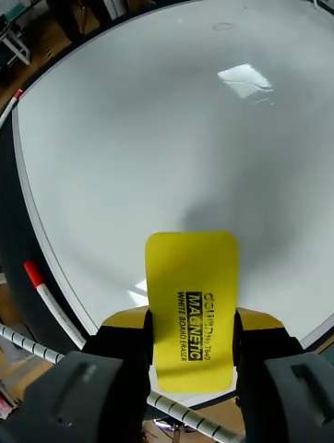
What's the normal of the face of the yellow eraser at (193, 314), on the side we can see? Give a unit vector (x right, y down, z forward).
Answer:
x=-0.14, y=-0.11, z=-0.98
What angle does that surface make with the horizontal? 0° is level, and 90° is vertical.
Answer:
4°
